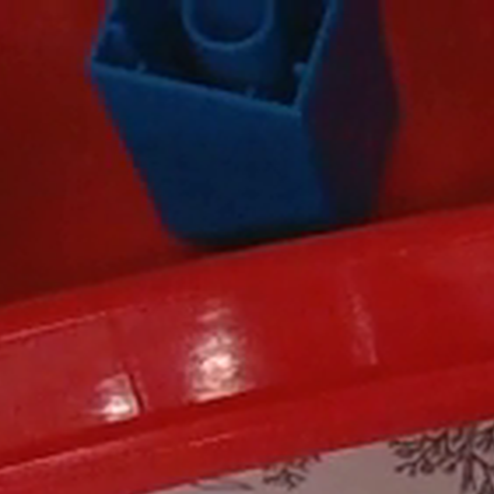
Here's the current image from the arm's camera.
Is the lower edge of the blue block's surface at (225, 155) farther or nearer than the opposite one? farther
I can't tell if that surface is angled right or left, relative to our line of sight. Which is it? left
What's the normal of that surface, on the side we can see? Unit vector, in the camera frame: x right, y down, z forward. [-0.33, 0.80, -0.50]
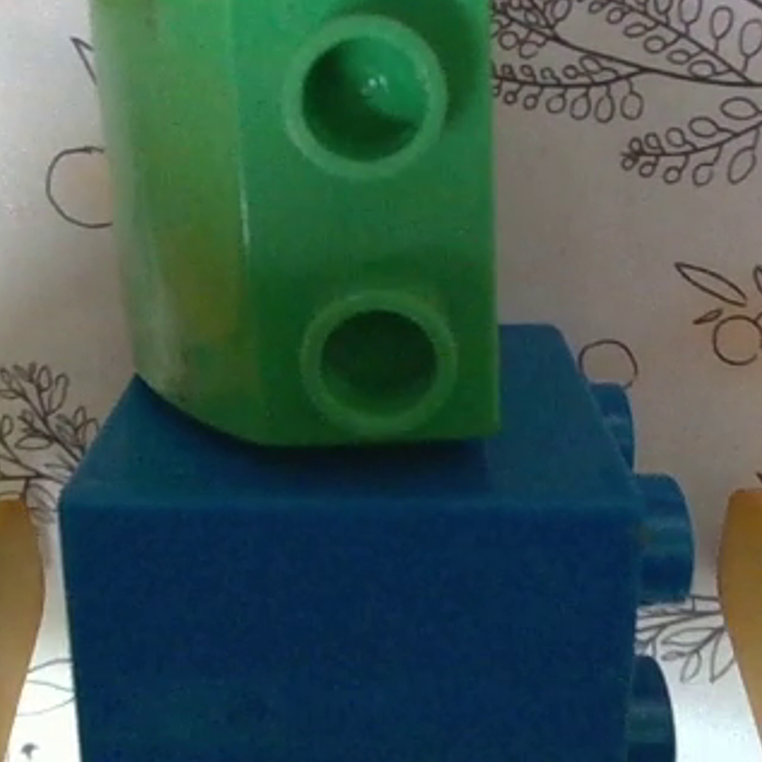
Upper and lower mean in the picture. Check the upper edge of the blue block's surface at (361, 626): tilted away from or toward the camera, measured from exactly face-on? toward
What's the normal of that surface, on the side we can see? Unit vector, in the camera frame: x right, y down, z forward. [0.00, 0.39, -0.92]
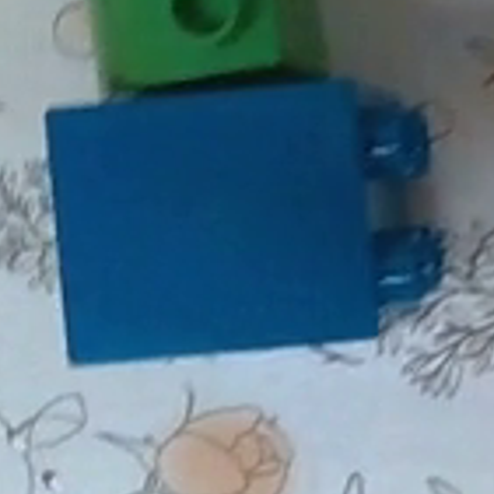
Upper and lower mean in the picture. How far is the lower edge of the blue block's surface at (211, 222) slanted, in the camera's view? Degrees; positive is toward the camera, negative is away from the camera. -3
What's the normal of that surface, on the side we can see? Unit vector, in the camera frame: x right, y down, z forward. [-0.27, 0.07, -0.96]
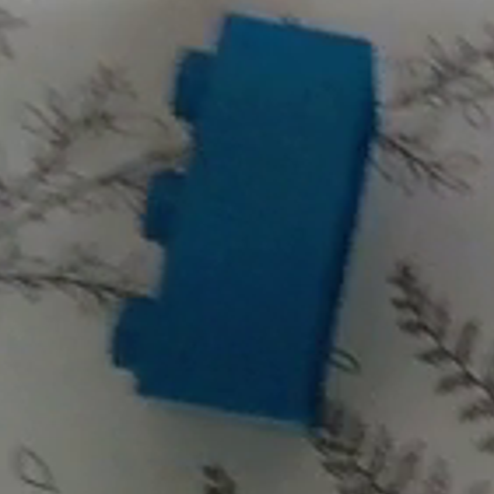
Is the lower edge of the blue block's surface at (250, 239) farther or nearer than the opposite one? nearer
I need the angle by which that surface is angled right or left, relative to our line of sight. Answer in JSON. {"direction": "left", "degrees": 6}
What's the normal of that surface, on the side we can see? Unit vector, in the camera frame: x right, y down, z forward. [-0.10, -0.19, -0.98]
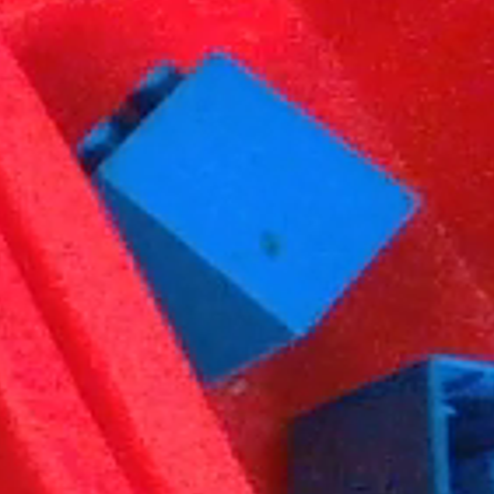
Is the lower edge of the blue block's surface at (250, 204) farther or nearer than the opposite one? nearer
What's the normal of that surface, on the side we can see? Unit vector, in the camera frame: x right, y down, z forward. [0.41, -0.36, -0.84]
